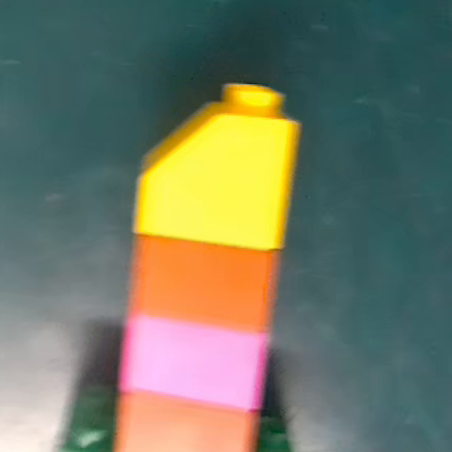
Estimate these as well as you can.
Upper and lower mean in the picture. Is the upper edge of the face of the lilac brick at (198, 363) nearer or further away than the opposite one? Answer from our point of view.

Nearer

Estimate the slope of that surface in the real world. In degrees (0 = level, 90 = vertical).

2 deg

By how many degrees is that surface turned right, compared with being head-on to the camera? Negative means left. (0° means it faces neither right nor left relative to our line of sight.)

2

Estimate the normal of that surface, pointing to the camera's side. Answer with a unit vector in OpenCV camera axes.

x=0.08, y=0.27, z=-0.96

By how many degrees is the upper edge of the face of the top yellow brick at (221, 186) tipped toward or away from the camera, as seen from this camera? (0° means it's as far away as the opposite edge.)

Toward by 11 deg

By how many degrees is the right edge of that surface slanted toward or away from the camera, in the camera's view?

Away by 5 deg

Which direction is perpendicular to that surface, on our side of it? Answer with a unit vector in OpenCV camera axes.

x=0.08, y=0.23, z=-0.97

